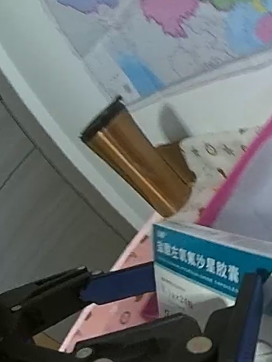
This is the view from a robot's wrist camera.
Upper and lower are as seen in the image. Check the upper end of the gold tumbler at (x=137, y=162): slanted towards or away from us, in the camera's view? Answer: towards
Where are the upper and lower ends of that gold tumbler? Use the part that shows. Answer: (x=94, y=117) and (x=182, y=206)
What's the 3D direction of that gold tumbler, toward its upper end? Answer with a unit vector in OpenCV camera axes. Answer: x=-0.69, y=-0.63, z=-0.35
